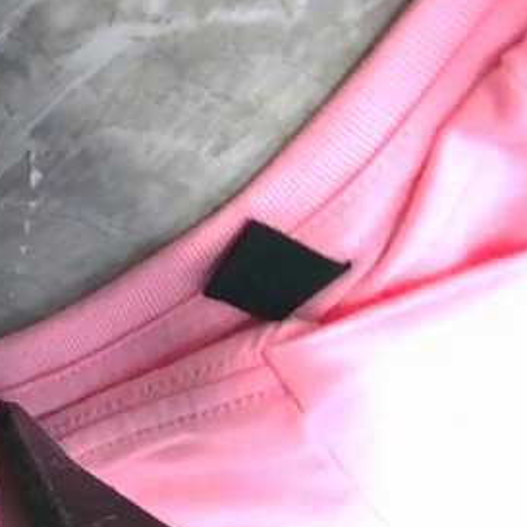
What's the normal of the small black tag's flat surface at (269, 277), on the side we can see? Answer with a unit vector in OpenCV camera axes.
[0.25, 0.44, -0.86]
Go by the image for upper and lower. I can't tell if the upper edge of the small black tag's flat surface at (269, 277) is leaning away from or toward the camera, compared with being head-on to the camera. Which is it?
toward
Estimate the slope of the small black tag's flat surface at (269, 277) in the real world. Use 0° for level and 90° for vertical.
12 deg
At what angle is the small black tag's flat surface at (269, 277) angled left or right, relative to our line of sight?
17 deg right
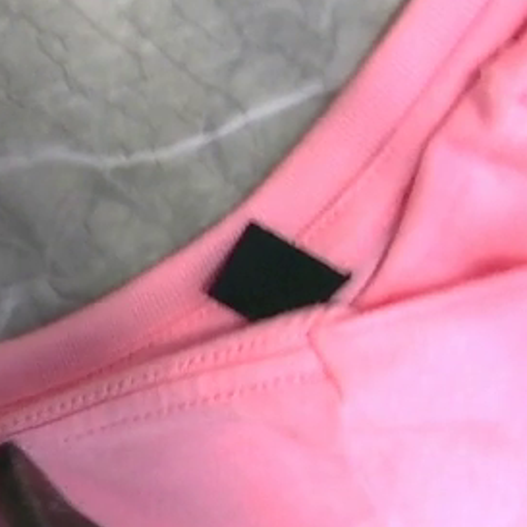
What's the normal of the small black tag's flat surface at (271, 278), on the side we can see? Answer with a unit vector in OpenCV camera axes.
[0.21, 0.19, -0.96]
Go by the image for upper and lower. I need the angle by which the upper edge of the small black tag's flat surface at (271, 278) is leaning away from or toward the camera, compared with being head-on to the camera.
12 deg toward
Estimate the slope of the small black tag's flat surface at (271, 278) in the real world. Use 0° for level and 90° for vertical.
14 deg
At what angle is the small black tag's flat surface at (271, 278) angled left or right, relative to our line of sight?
13 deg right
